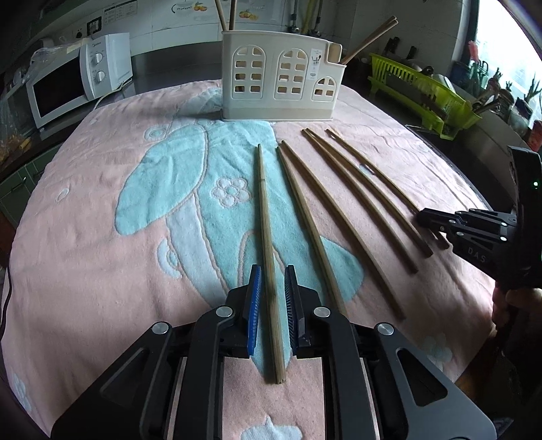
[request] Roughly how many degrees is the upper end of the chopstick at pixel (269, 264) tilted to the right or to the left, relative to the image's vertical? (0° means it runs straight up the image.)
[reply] Left by 5°.
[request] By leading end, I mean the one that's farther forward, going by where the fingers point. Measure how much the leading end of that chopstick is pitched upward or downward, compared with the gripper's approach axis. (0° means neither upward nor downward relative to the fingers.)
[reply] Up by 37°.
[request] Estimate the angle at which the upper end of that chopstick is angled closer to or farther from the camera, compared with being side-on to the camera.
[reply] Farther by 36°.
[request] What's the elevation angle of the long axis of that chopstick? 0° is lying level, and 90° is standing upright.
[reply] 1°.
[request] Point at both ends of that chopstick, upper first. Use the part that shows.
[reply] (259, 144) and (280, 383)
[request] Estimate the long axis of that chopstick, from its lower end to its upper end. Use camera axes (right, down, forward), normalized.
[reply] x=-0.08, y=-0.80, z=0.60
